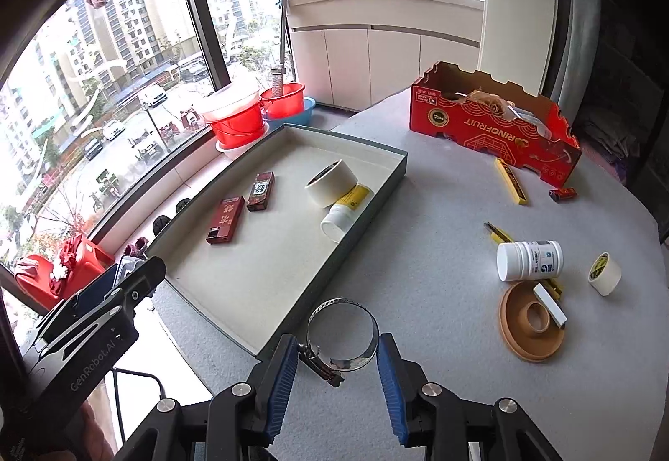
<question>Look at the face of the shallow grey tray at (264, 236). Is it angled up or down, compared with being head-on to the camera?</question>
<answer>up</answer>
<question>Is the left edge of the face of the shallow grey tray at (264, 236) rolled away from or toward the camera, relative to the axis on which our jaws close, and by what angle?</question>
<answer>away by 4 degrees</answer>
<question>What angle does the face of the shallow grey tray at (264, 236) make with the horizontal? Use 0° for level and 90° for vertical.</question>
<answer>0 degrees</answer>
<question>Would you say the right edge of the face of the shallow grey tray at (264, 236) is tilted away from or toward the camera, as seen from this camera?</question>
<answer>toward</answer>
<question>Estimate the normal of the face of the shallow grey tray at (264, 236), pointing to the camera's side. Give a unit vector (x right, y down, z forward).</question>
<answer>[-0.08, -0.62, -0.78]</answer>
